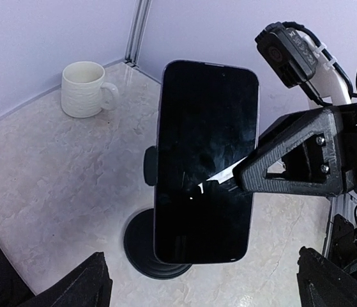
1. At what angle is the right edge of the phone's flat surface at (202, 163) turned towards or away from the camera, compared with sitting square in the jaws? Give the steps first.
Normal (right, down, forward): x=0.06, y=0.02, z=-1.00
Line between the fingertips: x=0.99, y=-0.02, z=-0.10
Result: Away by 9°
